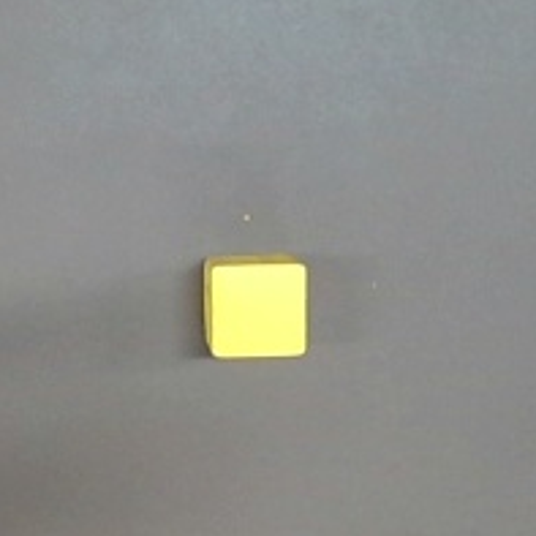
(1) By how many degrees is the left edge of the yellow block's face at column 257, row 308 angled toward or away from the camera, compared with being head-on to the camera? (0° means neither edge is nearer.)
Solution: 5° toward the camera.
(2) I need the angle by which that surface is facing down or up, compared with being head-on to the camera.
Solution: 6° down.
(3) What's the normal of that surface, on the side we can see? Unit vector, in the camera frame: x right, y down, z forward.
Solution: (0.10, 0.06, -0.99)
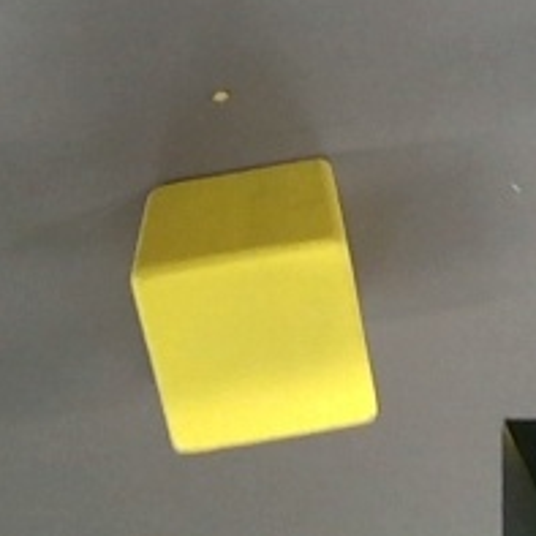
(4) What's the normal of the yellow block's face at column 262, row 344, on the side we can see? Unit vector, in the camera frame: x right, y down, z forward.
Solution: (-0.01, 0.48, -0.88)
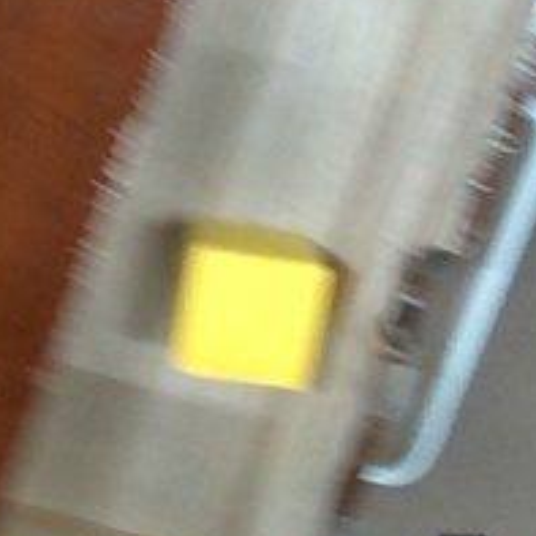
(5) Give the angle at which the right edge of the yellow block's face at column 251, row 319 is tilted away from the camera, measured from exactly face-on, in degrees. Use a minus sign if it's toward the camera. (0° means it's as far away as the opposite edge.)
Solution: 13
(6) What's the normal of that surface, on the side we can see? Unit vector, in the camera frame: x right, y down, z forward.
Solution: (0.23, 0.20, -0.95)
